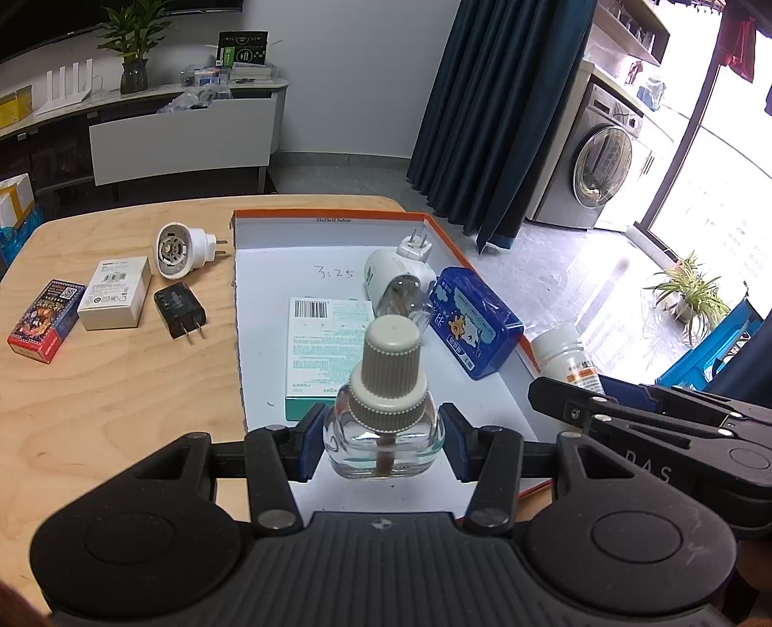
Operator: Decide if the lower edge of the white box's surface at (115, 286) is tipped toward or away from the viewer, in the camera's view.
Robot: toward the viewer
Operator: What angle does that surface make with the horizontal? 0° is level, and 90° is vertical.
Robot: 1 degree
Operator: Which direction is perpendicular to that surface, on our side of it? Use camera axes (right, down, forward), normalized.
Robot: x=0.21, y=-0.74, z=-0.64
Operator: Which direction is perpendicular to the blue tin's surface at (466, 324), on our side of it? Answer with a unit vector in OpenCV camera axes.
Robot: x=-0.82, y=0.11, z=-0.57
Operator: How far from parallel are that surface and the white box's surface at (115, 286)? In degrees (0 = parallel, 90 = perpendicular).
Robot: 83 degrees
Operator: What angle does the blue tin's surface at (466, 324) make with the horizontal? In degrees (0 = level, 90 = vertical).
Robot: 84 degrees
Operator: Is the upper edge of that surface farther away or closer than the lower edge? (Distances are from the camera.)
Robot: closer
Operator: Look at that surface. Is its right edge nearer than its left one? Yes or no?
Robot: yes
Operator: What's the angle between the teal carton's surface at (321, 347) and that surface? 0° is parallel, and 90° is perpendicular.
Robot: 83 degrees
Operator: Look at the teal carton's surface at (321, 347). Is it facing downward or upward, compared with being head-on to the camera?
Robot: upward
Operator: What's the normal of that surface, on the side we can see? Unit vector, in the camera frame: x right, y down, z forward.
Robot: x=0.21, y=-0.73, z=-0.65
